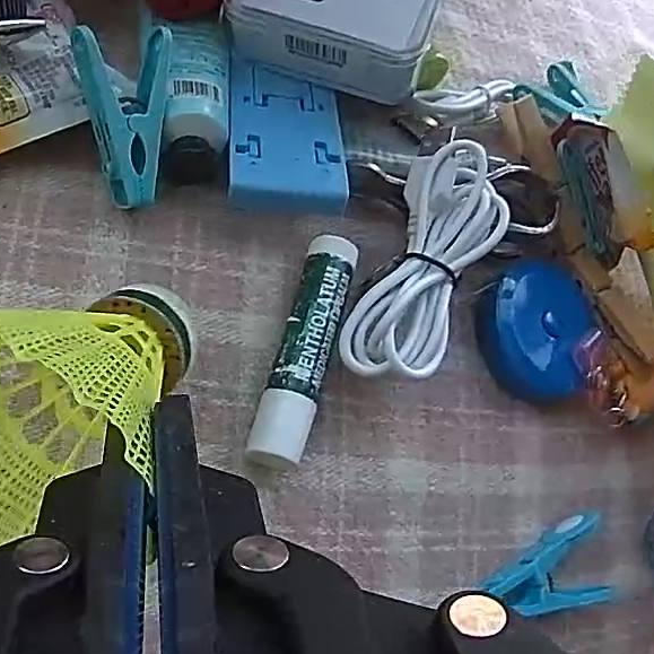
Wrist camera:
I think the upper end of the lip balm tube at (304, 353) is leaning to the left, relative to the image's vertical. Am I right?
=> No
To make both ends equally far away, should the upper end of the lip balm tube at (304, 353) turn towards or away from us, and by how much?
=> Turn it towards us by 23 degrees
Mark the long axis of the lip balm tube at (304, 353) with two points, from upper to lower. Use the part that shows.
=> (337, 235) and (267, 470)
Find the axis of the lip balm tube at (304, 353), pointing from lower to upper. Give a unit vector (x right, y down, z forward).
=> x=0.24, y=-0.88, z=0.42
